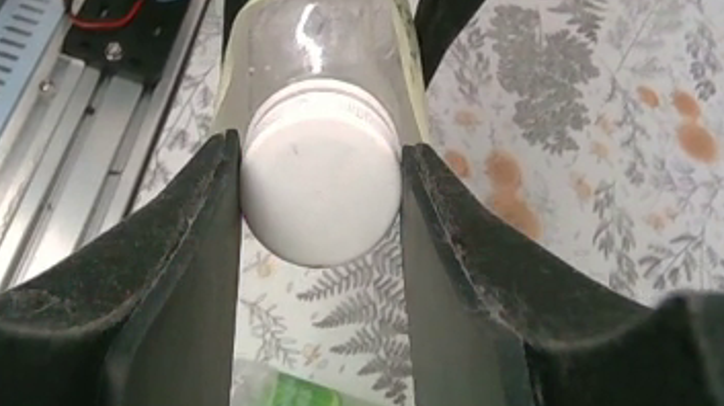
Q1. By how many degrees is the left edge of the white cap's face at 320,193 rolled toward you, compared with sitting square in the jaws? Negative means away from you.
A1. 0

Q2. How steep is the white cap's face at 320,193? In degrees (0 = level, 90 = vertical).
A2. 53°

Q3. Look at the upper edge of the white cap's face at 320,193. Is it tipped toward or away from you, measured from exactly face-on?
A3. Toward

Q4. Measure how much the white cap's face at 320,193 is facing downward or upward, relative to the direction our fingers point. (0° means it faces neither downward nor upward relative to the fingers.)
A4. Up by 38°

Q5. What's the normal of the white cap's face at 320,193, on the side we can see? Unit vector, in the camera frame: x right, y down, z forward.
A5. (0.02, 0.37, -0.93)

